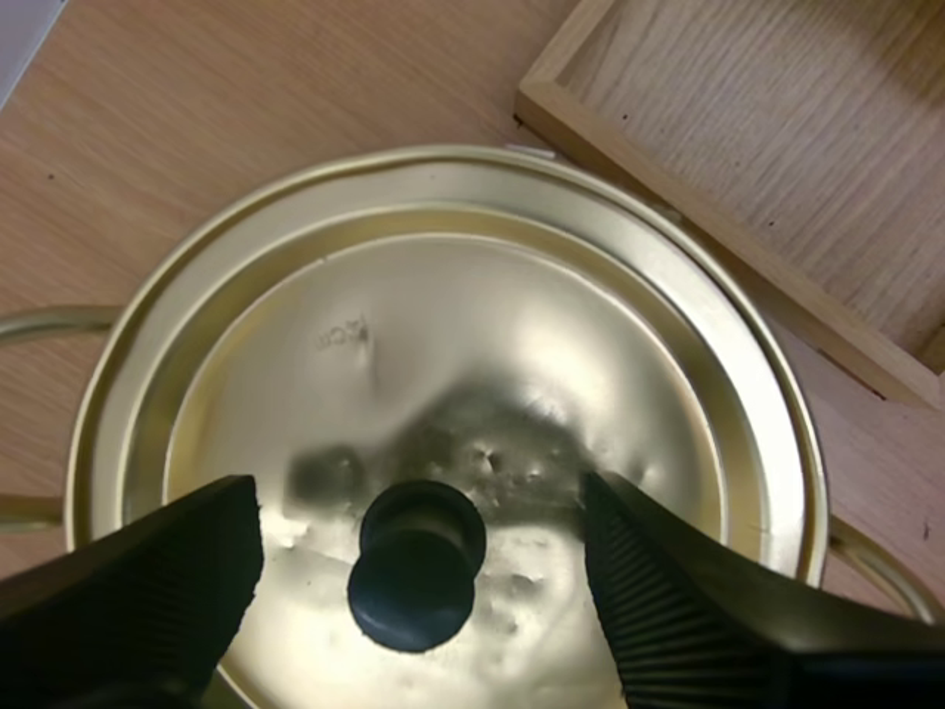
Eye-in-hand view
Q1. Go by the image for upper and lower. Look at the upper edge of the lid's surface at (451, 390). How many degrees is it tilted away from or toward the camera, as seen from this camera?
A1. toward the camera by 5°

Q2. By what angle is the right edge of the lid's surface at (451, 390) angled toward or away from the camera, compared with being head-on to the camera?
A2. toward the camera by 7°

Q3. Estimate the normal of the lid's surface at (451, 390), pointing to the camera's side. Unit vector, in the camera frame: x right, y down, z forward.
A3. (-0.08, 0.03, -1.00)

